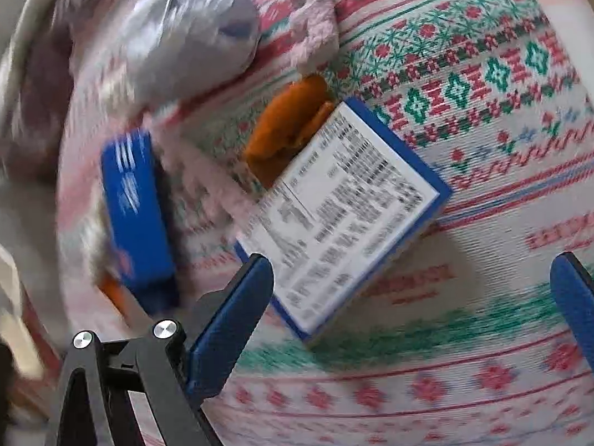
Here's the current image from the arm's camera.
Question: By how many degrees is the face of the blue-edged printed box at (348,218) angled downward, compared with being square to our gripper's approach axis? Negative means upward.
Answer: -26

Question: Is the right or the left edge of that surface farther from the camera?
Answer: left

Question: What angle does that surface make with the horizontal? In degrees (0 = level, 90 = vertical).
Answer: 2°

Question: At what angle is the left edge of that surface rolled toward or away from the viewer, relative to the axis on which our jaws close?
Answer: 18° away

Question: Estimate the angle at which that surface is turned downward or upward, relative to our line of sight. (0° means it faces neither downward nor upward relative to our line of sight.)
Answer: 2° up

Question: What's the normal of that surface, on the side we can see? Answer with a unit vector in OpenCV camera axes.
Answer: [-0.60, -0.03, -0.80]

